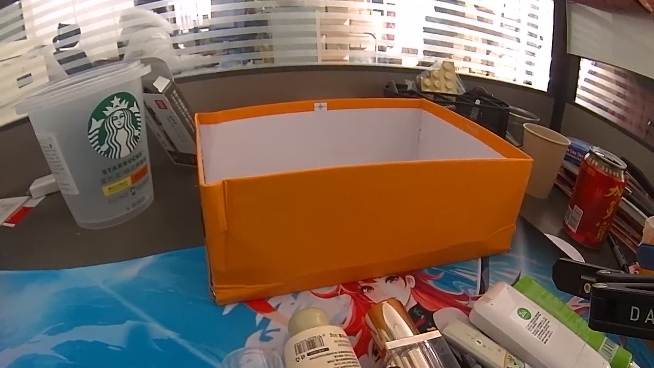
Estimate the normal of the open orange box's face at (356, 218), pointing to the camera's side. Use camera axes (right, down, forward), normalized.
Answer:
[0.31, 0.39, -0.86]
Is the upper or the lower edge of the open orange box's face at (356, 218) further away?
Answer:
lower
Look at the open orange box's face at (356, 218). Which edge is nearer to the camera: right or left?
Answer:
left
